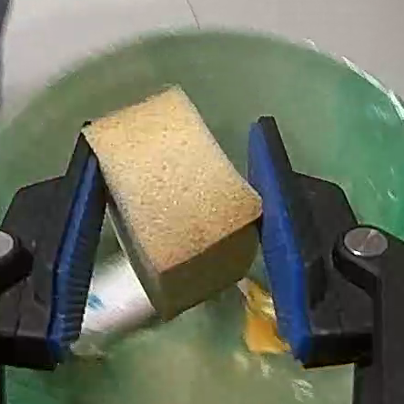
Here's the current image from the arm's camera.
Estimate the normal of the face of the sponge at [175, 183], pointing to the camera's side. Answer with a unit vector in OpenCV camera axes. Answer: [0.01, -0.44, -0.90]
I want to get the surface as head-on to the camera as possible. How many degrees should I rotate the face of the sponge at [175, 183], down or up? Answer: Turn it 28° down
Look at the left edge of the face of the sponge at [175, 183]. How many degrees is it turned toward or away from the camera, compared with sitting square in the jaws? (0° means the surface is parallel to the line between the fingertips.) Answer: 2° away from the camera
